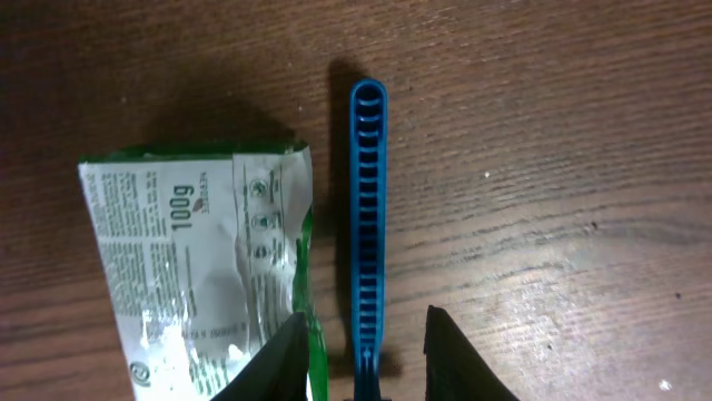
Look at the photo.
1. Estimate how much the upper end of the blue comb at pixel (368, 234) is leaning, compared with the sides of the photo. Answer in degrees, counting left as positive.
-1
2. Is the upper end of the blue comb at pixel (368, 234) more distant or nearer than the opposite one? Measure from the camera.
Nearer.
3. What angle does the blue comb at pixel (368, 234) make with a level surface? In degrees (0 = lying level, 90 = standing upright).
1 deg.
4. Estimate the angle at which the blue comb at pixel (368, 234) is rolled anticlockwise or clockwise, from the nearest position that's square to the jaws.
0 deg.
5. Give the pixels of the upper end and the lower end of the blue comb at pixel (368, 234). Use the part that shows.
(369, 79) and (365, 400)
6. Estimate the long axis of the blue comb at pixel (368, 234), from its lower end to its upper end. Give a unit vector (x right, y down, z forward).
x=0.00, y=-0.97, z=-0.26
